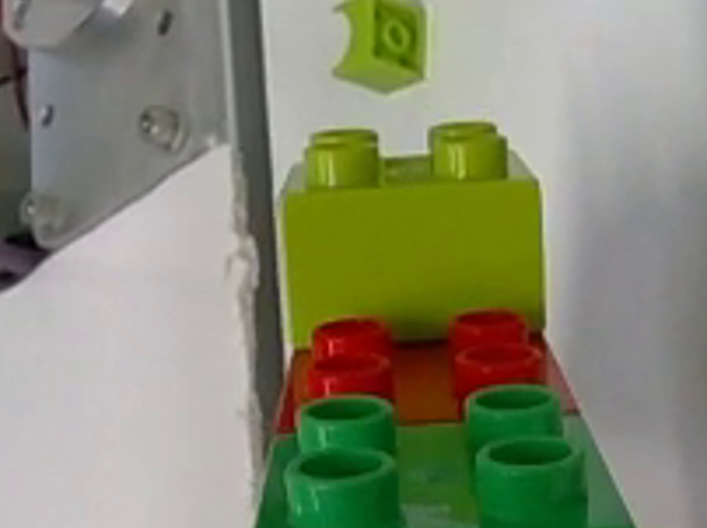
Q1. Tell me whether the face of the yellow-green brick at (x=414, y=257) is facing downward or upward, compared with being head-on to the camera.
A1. down

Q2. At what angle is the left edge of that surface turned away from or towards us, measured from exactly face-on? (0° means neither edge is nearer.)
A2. 5° away

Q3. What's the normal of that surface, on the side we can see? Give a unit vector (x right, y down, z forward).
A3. x=-0.13, y=0.18, z=-0.98

